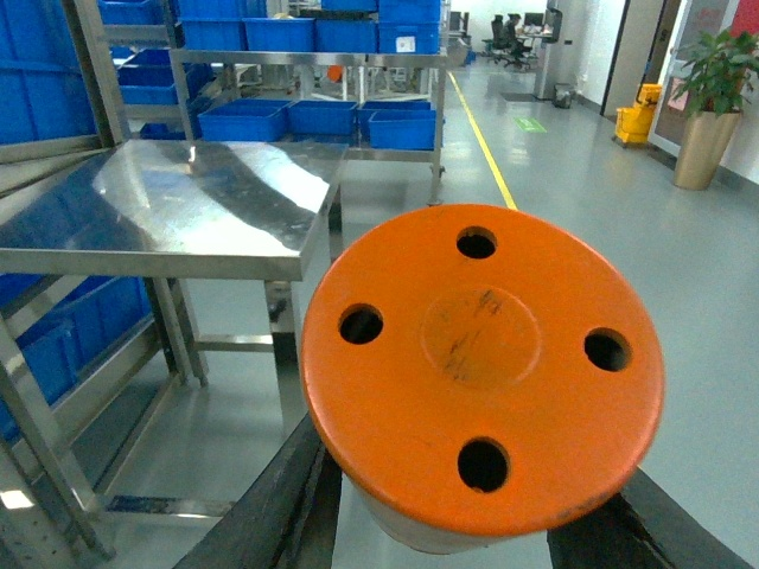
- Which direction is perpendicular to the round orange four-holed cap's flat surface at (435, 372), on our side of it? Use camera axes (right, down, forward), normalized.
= x=-0.05, y=-0.17, z=-0.98
